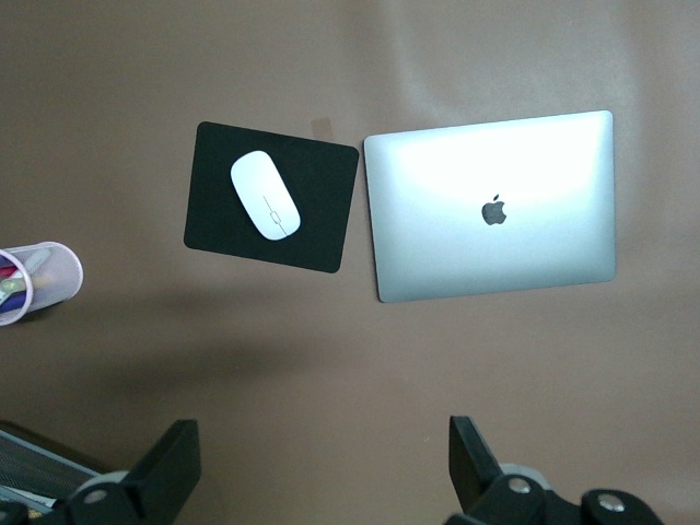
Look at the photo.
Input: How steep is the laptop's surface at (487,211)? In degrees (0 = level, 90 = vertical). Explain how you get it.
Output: Normal (right, down, forward): [-0.04, 0.14, -0.99]
Up: [-0.05, 0.14, -0.99]
Result: 0 degrees.
